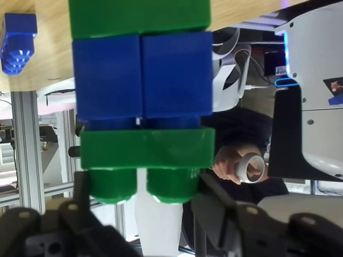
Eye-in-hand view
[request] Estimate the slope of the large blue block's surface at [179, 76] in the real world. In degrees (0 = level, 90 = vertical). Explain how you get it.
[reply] Normal (right, down, forward): x=0.14, y=0.05, z=-0.99
Up: x=0.08, y=1.00, z=0.04
Result: 89 deg
